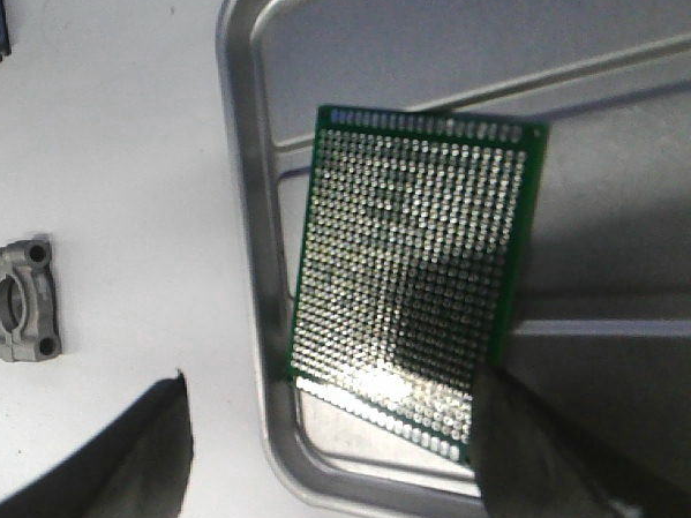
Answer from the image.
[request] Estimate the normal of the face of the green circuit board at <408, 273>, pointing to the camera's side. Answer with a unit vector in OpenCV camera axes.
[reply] (-0.57, 0.08, -0.82)
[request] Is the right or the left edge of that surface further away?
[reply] Left
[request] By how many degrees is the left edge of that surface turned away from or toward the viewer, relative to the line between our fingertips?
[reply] 37° away
